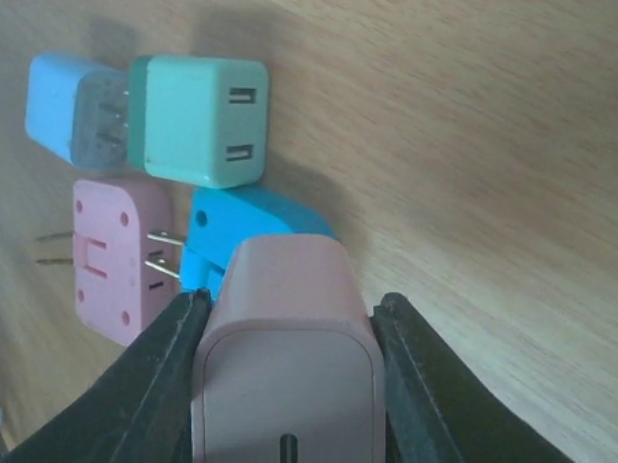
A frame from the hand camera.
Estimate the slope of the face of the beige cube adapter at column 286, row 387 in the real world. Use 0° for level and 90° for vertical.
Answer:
42 degrees
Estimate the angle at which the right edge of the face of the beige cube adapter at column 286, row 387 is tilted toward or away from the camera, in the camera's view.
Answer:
0 degrees
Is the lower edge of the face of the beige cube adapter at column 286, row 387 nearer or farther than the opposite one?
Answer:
farther
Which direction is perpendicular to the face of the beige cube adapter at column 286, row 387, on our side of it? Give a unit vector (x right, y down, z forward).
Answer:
(0.05, 0.16, -0.99)
